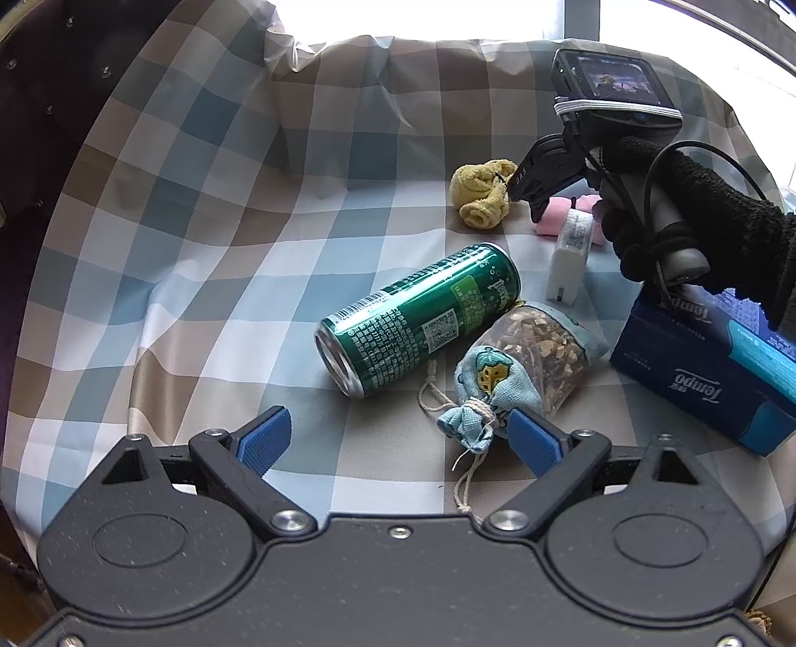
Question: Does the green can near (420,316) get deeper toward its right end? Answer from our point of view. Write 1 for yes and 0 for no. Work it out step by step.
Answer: Ends: right (513,262); left (327,369)
Axis, left to right (right, down, forward): (0.82, -0.46, 0.35)
Result: 1

